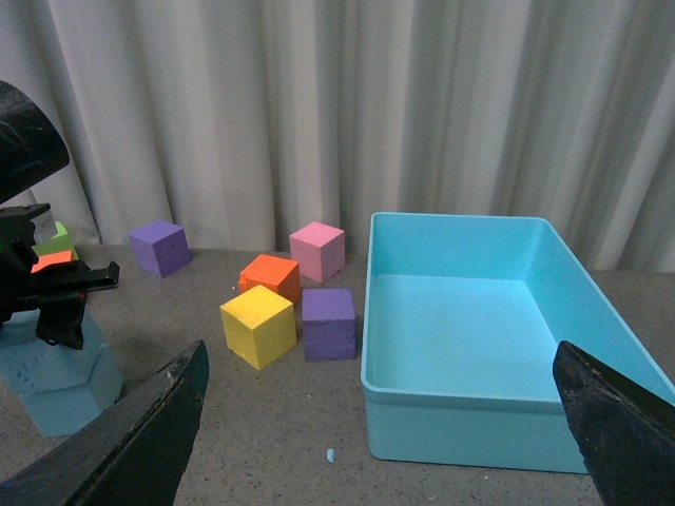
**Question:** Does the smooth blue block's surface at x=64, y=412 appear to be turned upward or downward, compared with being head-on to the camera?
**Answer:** down

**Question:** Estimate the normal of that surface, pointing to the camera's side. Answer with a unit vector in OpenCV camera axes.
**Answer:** (0.18, 0.53, -0.83)

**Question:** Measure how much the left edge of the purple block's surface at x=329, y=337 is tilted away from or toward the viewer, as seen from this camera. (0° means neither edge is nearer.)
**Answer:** 4 degrees toward

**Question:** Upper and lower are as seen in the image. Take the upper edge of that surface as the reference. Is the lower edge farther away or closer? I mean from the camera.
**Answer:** farther away

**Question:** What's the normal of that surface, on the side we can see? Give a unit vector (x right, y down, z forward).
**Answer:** (0.06, 0.51, -0.86)

